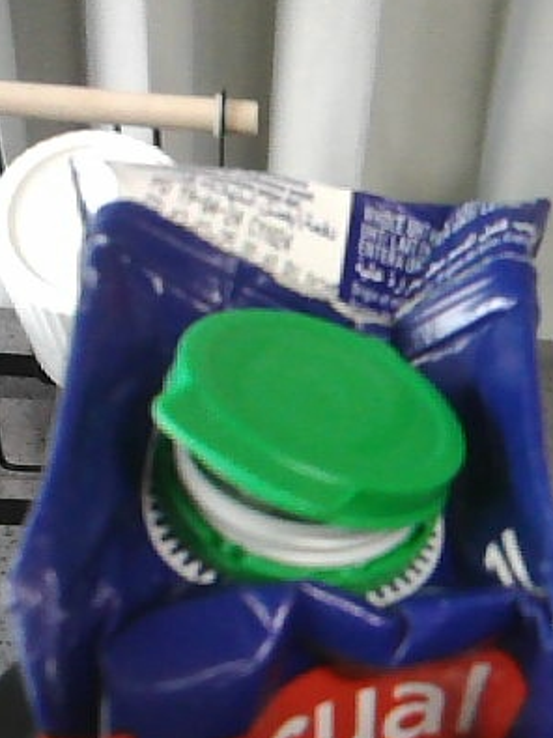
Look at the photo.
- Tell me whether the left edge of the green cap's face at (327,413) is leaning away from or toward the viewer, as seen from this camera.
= toward
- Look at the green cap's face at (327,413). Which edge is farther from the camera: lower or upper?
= upper
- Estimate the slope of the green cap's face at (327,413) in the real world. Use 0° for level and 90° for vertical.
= 15°
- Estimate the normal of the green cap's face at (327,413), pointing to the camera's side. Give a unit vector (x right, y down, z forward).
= x=0.29, y=-0.78, z=-0.56
